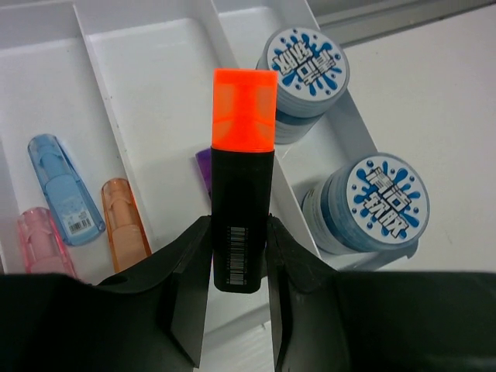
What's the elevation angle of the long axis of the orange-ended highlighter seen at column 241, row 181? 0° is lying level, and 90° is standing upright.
35 deg
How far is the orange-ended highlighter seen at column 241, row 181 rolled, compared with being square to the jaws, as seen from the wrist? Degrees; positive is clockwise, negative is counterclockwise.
4
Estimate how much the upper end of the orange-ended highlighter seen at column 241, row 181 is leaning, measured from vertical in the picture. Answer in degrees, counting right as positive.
3
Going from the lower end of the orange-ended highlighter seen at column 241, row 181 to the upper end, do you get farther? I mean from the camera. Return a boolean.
false
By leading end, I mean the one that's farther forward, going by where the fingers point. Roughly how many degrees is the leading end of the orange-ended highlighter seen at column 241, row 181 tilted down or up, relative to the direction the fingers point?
61 deg up
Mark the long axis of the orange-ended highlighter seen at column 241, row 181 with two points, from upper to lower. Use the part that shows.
column 247, row 69 and column 235, row 292
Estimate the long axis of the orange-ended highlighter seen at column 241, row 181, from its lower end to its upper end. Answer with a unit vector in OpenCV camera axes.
(0.06, -0.93, -0.35)
